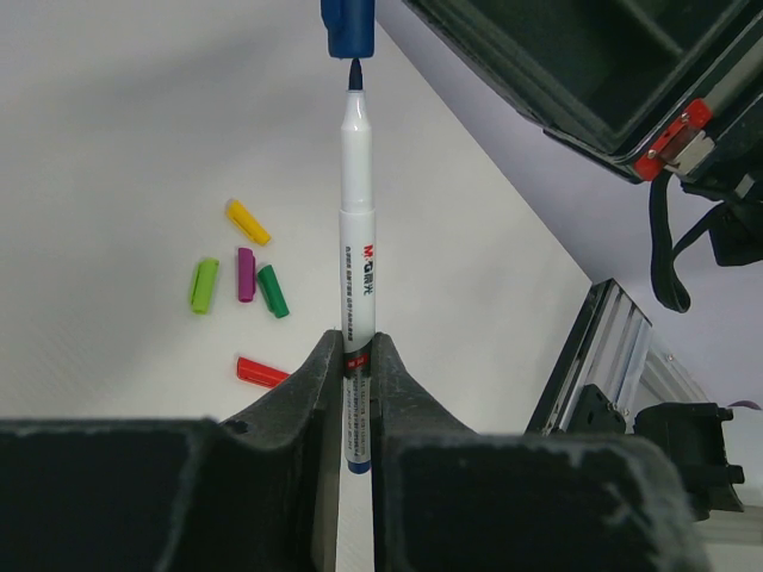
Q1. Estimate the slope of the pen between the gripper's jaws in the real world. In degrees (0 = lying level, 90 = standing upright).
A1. 42°.

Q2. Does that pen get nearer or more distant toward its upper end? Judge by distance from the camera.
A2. Nearer.

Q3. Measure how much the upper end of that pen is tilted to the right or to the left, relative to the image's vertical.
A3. 0°.

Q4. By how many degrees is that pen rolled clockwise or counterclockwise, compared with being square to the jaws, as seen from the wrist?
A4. Clockwise by 2°.

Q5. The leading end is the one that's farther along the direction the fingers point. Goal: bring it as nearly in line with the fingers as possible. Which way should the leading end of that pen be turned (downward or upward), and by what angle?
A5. Turn it downward by 66°.

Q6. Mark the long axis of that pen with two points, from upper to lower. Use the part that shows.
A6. (359,59) and (357,473)

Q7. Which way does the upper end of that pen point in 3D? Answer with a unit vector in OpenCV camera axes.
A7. (0.03, -0.91, -0.42)

